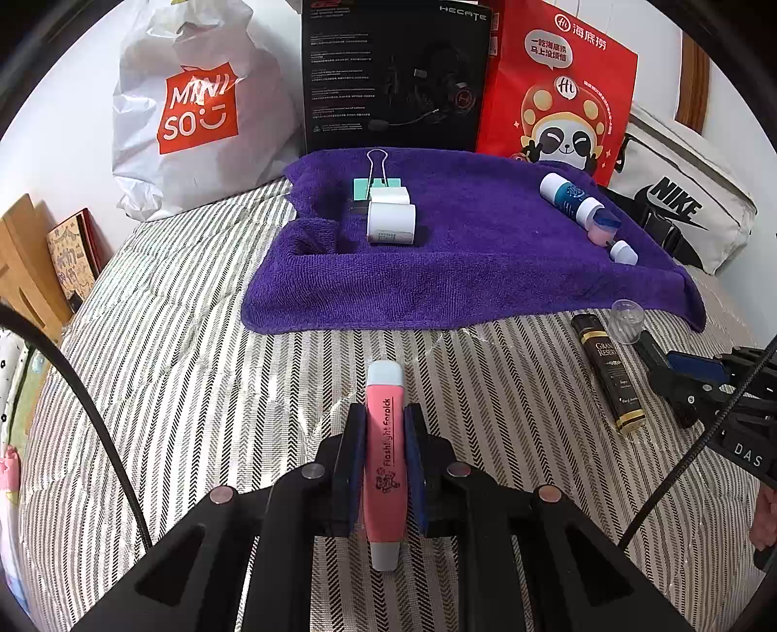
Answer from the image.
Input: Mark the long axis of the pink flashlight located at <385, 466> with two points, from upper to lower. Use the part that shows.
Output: <384, 360> and <386, 571>
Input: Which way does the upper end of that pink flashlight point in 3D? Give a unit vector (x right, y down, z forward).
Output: [-0.02, -0.80, 0.60]
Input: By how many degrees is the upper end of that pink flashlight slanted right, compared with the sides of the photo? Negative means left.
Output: -1
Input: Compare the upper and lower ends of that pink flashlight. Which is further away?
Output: the upper end
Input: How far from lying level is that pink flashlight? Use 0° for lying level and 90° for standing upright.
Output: 7°
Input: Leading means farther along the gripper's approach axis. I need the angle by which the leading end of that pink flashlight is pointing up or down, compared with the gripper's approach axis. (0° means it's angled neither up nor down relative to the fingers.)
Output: 42° up
